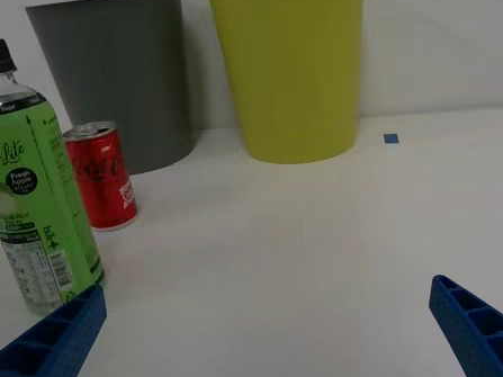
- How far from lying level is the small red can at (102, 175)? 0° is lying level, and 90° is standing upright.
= 88 degrees
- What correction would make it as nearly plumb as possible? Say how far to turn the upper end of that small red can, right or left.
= turn it left by 2 degrees
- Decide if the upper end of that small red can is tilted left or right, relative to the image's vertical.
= left
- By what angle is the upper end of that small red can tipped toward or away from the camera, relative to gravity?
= toward by 1 degree
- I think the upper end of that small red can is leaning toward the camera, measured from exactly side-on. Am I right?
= yes
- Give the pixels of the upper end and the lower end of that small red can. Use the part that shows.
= (89, 123) and (115, 227)
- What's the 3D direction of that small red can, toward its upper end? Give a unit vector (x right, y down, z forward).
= x=-0.10, y=-0.90, z=-0.43
